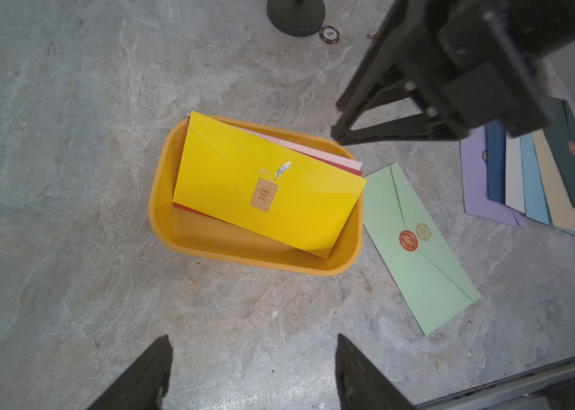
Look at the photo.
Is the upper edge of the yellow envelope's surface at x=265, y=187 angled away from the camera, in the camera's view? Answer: no
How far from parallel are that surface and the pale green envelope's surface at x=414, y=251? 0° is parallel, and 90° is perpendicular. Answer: 40 degrees
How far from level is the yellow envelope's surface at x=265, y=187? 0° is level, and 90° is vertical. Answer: 40 degrees
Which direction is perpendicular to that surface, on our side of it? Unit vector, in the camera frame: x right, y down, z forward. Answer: (0.05, 0.35, -0.94)
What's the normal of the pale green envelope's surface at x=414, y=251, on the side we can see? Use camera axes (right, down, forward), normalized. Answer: (0.26, -0.30, -0.92)
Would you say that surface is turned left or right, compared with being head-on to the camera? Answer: right
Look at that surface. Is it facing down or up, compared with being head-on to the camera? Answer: up
